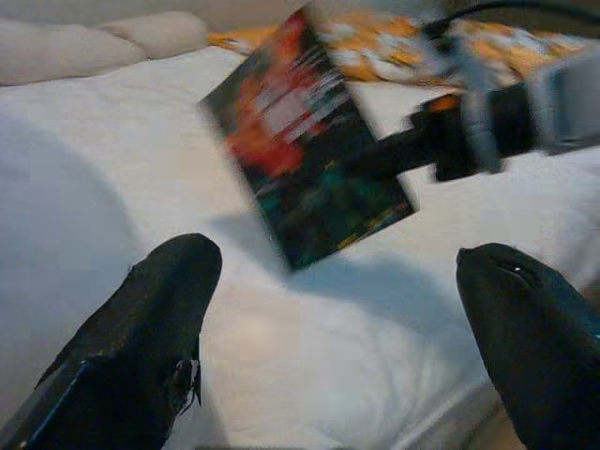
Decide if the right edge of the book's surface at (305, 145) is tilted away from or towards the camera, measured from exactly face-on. Towards the camera
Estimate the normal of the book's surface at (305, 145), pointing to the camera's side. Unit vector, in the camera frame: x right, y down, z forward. [-0.53, 0.23, -0.82]
